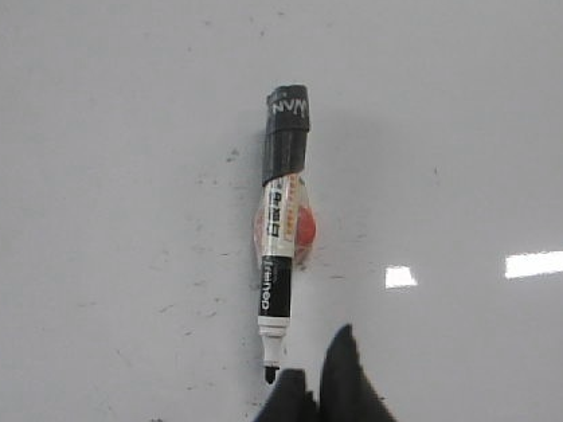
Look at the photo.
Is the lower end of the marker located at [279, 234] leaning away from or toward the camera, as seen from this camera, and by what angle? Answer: 5 degrees toward
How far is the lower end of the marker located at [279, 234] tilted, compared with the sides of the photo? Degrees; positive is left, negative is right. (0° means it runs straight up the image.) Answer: 3
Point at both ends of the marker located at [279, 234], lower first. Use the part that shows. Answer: [271, 382] and [286, 84]
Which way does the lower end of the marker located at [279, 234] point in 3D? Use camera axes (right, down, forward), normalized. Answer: x=-0.06, y=0.99, z=-0.12
